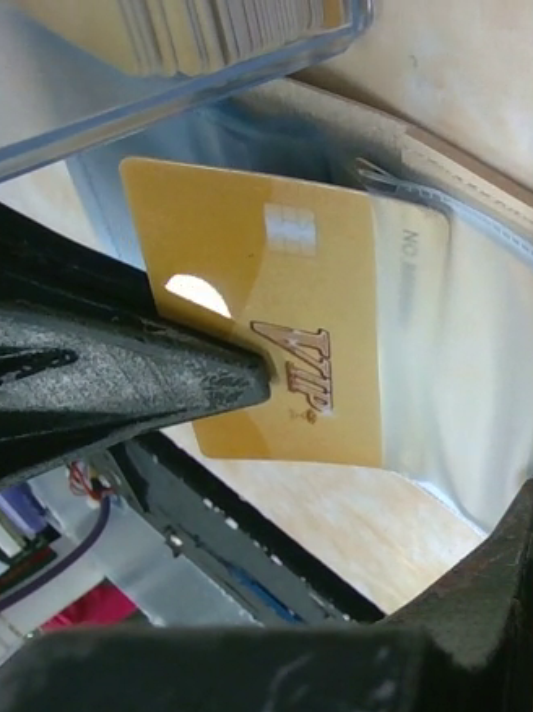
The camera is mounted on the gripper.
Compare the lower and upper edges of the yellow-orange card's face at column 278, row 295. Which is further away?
Lower

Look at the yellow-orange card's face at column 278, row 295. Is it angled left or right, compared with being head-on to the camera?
Left

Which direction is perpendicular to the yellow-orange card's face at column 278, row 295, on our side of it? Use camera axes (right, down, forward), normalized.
x=-0.23, y=0.70, z=-0.67

